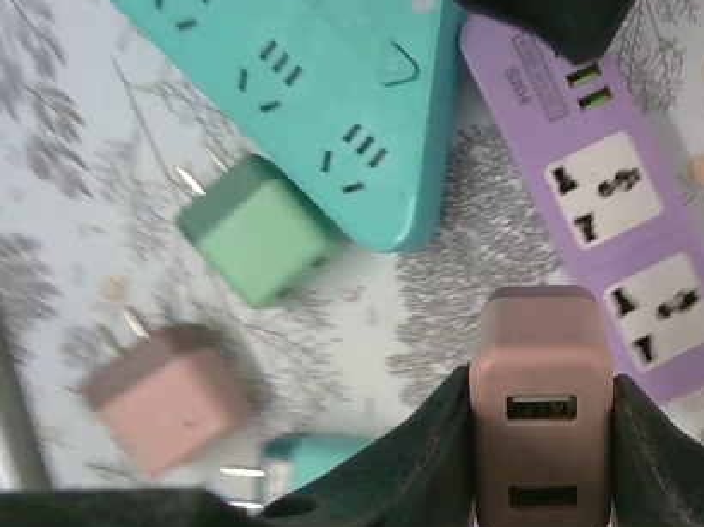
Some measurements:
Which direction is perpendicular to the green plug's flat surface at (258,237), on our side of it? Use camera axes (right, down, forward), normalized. x=-0.22, y=-0.01, z=-0.98
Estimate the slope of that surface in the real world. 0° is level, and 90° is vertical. 3 deg.
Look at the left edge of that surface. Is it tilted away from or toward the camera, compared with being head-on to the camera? Away from the camera.
